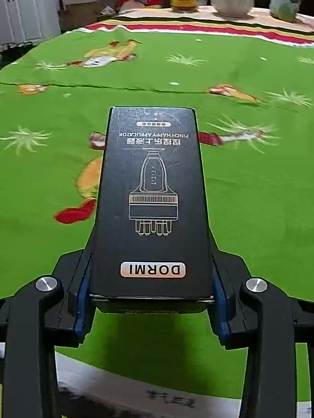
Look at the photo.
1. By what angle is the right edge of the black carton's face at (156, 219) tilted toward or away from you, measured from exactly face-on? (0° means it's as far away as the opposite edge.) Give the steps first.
Normal (right, down, forward): [0.02, -0.47, -0.88]
Result: 1° away from me
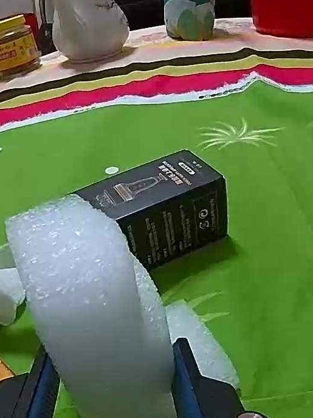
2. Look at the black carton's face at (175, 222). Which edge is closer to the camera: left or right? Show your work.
Normal (right, down, forward): [0.42, 0.39, -0.81]
Result: the left edge
